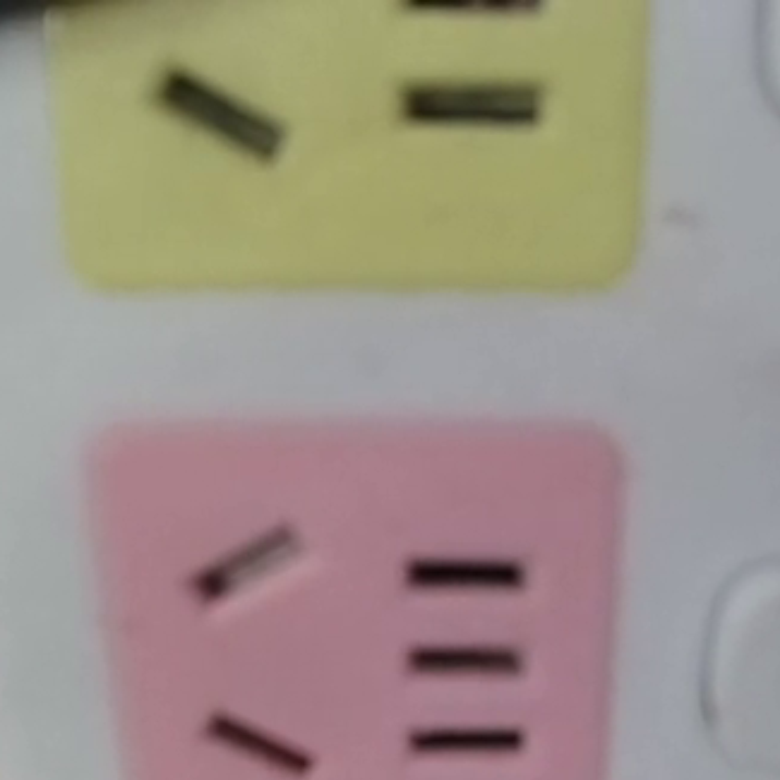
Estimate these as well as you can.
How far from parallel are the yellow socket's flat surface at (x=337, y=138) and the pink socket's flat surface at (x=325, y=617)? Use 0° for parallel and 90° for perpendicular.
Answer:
1°.
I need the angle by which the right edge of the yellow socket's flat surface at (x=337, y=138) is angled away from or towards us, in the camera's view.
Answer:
5° towards.
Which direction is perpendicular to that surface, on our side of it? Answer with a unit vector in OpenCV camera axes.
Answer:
[-0.05, 0.27, -0.96]
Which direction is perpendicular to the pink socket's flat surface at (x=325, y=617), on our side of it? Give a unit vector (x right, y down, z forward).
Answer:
[-0.06, 0.25, -0.97]
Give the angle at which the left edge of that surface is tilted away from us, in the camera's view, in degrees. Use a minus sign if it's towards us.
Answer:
7
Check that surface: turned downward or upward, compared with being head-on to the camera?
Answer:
Down.
